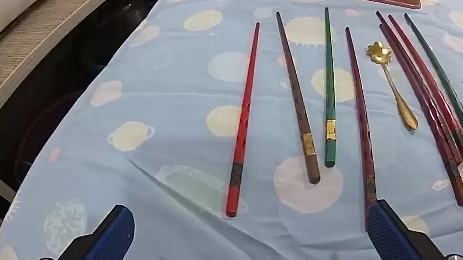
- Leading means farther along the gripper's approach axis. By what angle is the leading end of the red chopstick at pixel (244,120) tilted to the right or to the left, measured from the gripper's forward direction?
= To the right by 7 degrees.
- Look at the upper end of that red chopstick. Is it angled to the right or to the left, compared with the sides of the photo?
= To the right.
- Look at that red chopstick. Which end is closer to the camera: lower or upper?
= The lower end.
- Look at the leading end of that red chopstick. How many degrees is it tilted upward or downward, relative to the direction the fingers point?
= Upward by 34 degrees.
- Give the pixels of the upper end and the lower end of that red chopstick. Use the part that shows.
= (258,22) and (230,217)
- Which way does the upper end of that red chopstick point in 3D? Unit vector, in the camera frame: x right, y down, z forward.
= (0.13, -0.78, 0.61)
